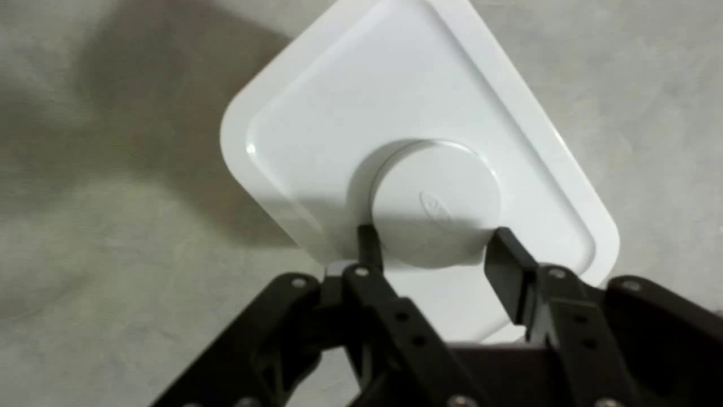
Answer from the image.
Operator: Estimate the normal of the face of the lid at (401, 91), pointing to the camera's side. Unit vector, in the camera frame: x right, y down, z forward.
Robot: x=0.05, y=0.31, z=-0.95
